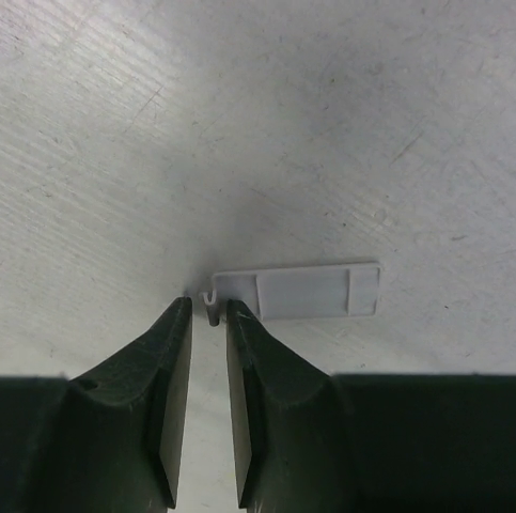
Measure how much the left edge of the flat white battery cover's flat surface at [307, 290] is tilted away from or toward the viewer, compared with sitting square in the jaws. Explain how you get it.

Normal (right, down, forward): [0.00, 0.61, -0.79]
Line between the fingertips: [0.99, 0.00, 0.11]
Result: Away by 5 degrees

